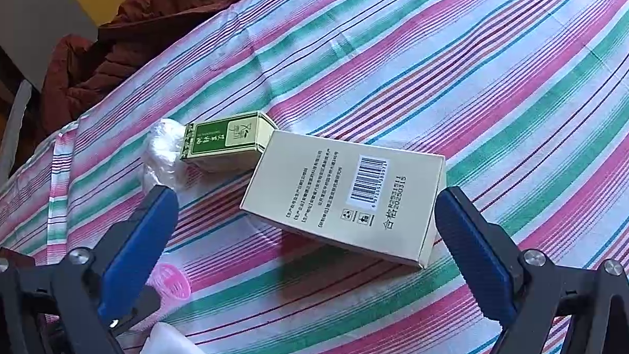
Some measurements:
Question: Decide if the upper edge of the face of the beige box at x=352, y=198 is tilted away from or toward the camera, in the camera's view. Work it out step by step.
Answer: Normal (right, down, forward): [-0.37, -0.33, -0.87]
Result: Away

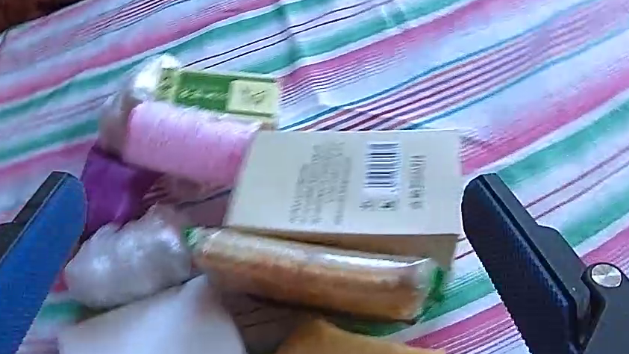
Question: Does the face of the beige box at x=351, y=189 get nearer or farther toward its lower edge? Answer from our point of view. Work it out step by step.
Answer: Normal (right, down, forward): [-0.19, -0.47, -0.86]
Result: Nearer

